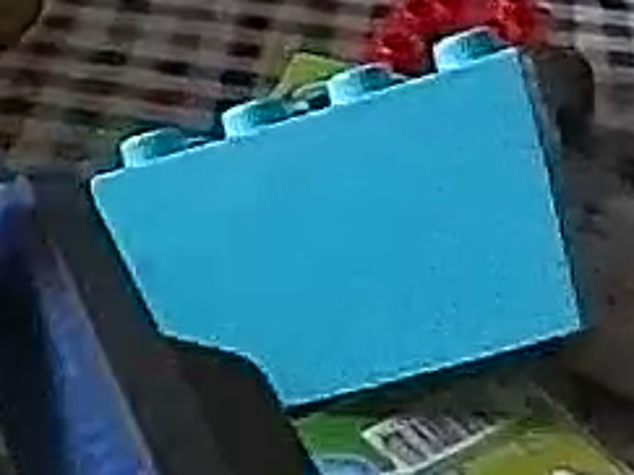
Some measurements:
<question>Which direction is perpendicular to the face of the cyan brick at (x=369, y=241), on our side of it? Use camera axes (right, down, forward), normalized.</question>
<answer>[-0.22, 0.01, -0.98]</answer>
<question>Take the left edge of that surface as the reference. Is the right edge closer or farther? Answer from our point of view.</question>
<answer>Closer.</answer>
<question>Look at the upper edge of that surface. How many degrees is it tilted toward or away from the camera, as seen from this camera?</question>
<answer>Toward by 1 degree.</answer>
